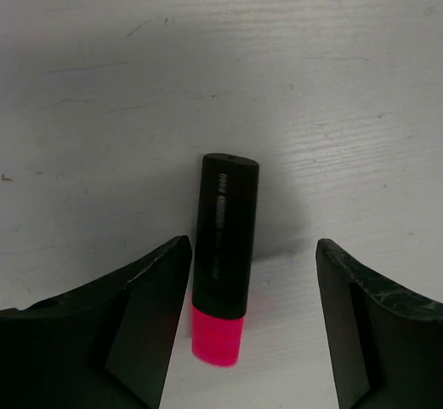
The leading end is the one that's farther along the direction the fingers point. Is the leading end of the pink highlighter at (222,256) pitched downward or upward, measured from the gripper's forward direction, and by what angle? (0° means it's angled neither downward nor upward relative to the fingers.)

Up by 59 deg.

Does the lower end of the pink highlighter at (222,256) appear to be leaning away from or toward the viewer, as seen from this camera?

Away.

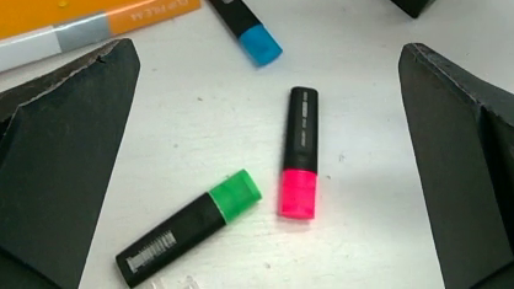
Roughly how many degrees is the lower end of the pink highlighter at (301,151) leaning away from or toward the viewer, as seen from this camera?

Toward by 22 deg.

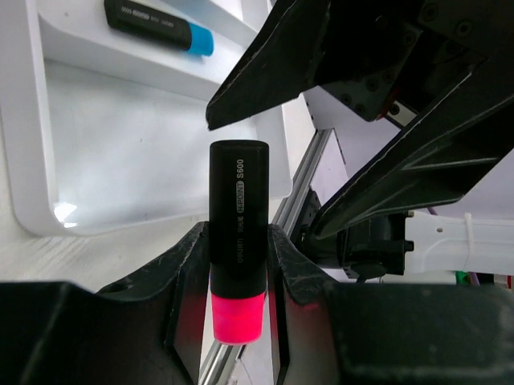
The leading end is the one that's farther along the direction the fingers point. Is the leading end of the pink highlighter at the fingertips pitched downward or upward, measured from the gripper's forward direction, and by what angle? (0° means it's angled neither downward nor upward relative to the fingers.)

Up by 59 deg.

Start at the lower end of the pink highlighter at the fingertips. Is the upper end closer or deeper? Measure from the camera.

Closer.

